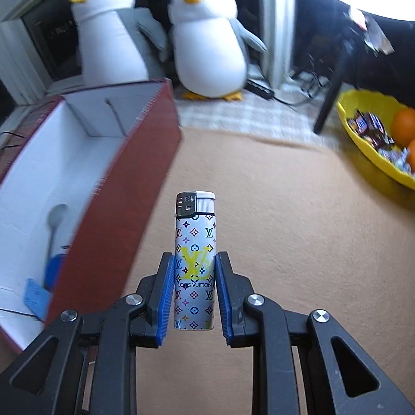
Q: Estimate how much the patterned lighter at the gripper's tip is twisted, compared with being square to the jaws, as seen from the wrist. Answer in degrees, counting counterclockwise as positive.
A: -1
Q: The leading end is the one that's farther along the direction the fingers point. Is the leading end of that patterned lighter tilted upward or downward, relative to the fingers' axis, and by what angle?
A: 57° up
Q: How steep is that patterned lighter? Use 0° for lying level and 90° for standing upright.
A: 11°
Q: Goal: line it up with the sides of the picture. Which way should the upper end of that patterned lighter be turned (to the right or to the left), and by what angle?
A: Turn it 1° left
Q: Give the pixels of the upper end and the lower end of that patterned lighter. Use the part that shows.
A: (196, 191) and (194, 330)
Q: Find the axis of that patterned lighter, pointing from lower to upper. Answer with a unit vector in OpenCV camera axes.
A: x=0.00, y=-0.96, z=0.29
